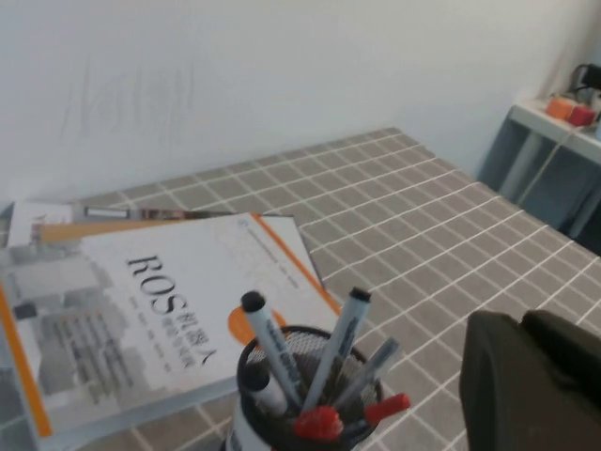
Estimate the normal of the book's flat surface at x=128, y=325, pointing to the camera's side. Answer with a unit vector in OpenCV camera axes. [0.23, -0.79, -0.57]
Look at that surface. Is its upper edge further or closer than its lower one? Further
